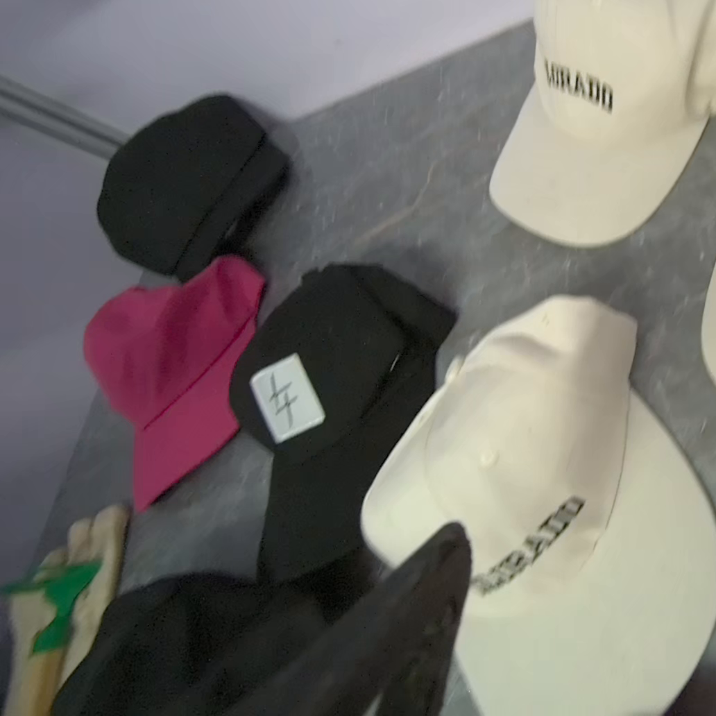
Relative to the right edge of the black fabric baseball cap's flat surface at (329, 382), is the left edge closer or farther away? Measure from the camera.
farther away

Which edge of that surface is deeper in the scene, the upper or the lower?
lower

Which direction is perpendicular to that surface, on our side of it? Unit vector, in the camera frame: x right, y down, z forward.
x=-0.71, y=0.08, z=-0.69

